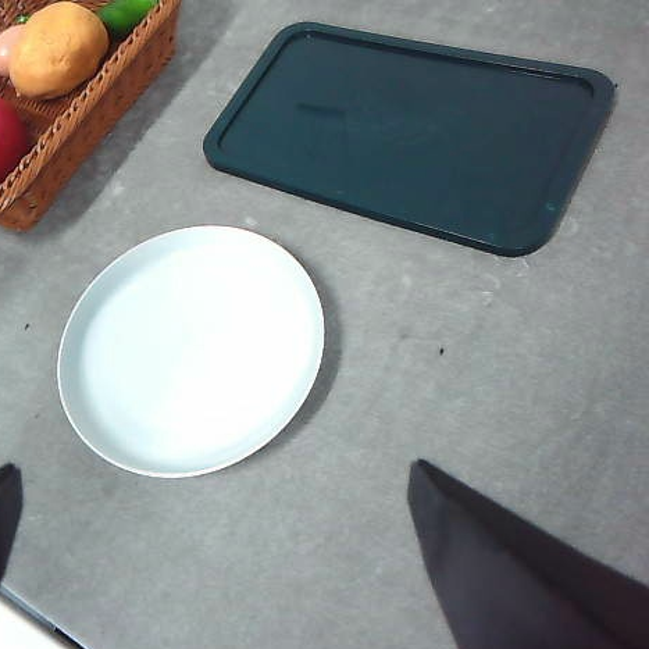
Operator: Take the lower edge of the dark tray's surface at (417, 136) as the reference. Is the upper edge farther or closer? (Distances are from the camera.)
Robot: Farther.
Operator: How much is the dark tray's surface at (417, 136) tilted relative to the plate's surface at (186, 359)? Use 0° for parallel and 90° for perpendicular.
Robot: 1 degree.
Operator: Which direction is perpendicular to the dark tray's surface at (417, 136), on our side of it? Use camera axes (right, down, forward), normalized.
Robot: x=-0.11, y=-0.47, z=-0.88
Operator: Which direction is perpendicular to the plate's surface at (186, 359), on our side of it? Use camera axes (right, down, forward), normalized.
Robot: x=-0.12, y=-0.46, z=-0.88
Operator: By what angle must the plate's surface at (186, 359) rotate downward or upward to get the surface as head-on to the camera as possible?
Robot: Turn it down by 25 degrees.
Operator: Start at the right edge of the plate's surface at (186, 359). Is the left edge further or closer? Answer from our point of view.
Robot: Further.
